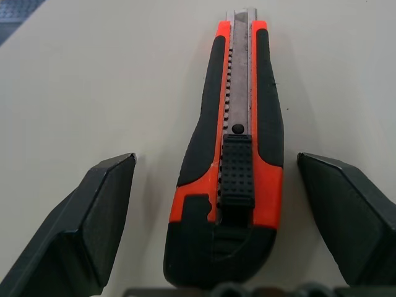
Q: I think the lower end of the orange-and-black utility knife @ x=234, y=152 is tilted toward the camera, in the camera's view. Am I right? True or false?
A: True
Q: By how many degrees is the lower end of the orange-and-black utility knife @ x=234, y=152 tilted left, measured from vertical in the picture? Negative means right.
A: 6
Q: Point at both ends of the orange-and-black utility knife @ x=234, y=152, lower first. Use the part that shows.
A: x=218, y=294 and x=249, y=8
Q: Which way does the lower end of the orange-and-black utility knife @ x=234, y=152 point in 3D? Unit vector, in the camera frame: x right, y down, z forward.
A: x=-0.17, y=0.82, z=-0.54
